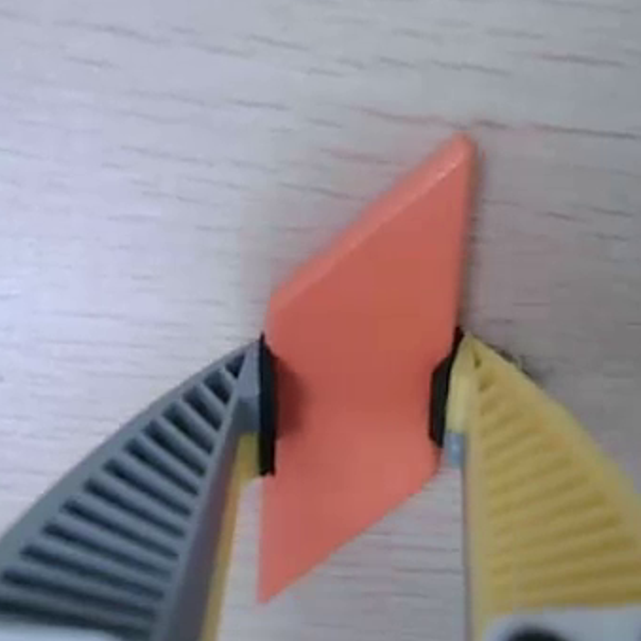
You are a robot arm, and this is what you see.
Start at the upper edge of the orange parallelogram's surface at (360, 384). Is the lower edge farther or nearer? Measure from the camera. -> Farther.
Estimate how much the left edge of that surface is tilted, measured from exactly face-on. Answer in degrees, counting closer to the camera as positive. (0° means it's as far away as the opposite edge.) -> -3
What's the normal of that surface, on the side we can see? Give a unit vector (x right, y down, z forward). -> x=-0.08, y=0.48, z=-0.87
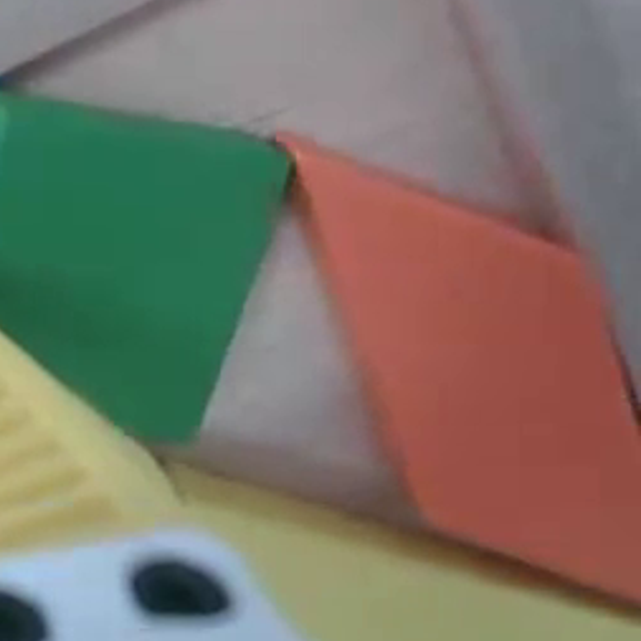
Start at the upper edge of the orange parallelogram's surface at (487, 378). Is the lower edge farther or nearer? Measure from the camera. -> Farther.
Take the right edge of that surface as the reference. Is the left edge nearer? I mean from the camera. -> Yes.
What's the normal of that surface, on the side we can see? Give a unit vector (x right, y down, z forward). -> x=0.38, y=0.40, z=-0.84
